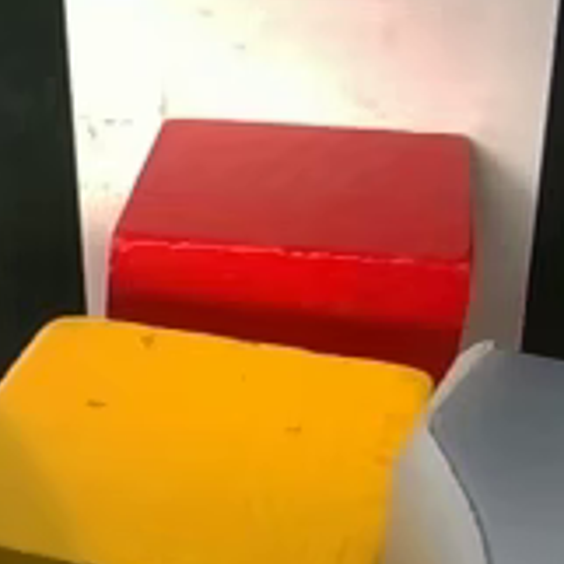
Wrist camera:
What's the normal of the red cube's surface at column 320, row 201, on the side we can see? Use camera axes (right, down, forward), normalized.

x=0.08, y=-0.91, z=-0.41

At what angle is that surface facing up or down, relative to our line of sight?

Up by 69 deg

